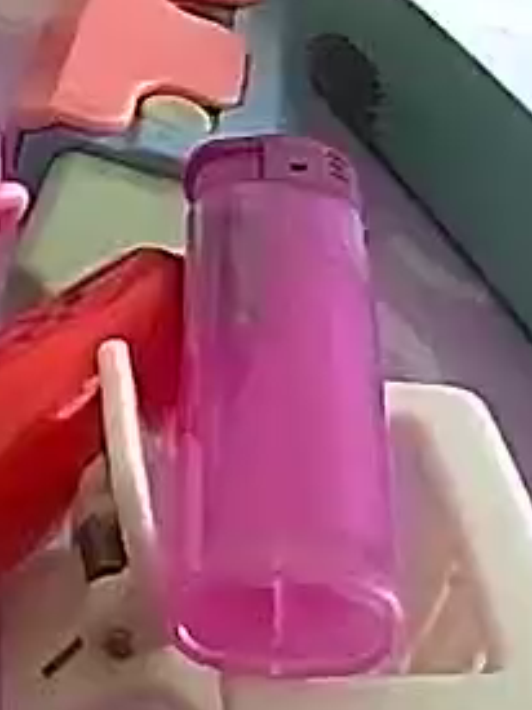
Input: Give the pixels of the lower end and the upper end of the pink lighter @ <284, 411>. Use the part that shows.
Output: <278, 689> and <273, 134>
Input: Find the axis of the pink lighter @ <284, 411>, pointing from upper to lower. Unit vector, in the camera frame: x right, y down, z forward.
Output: [-0.01, 0.57, -0.82]
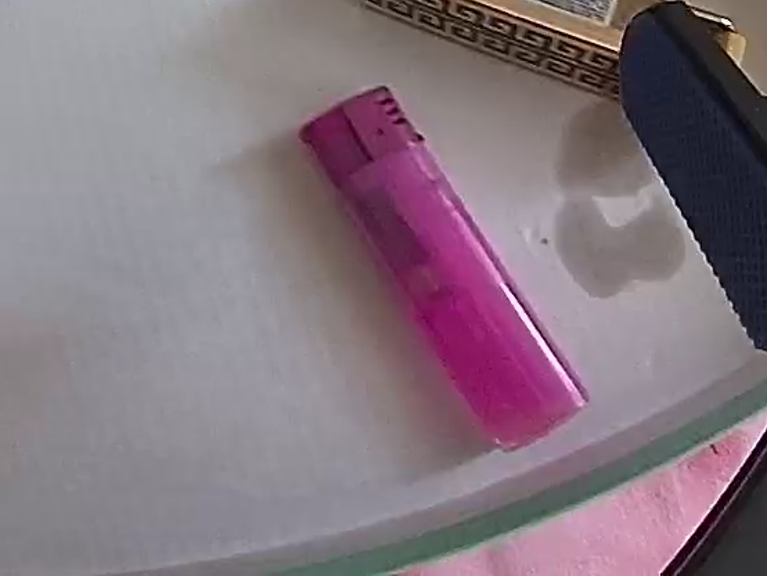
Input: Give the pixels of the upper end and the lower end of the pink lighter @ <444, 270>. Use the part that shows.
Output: <341, 102> and <548, 432>
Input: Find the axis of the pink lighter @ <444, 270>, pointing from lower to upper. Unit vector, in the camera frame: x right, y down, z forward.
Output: [-0.50, -0.87, -0.02]
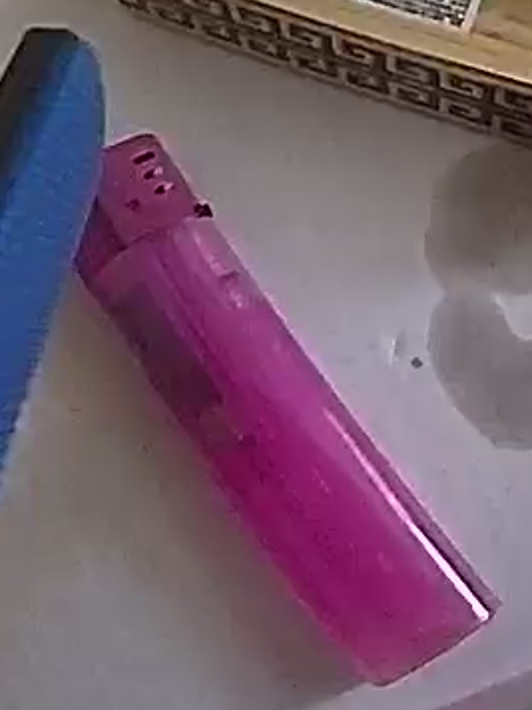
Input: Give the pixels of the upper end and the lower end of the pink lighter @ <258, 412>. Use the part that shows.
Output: <87, 159> and <444, 652>
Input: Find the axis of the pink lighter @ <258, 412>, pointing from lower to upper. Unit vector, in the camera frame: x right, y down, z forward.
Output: [-0.56, -0.82, 0.10]
